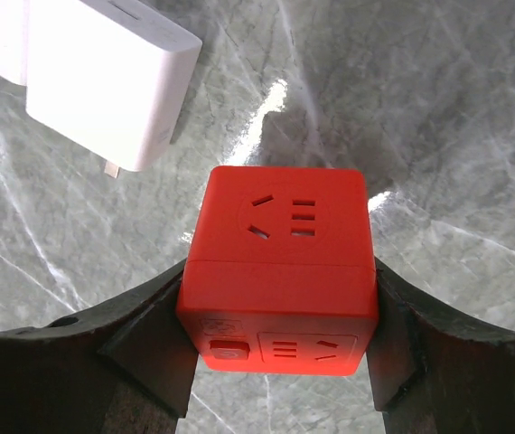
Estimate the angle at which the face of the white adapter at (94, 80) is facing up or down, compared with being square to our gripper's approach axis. 16° up
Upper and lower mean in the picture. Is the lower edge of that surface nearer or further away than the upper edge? further away
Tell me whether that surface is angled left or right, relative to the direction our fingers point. left
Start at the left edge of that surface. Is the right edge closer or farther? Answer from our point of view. closer
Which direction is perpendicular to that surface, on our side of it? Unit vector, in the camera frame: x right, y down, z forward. [-0.27, 0.56, -0.79]
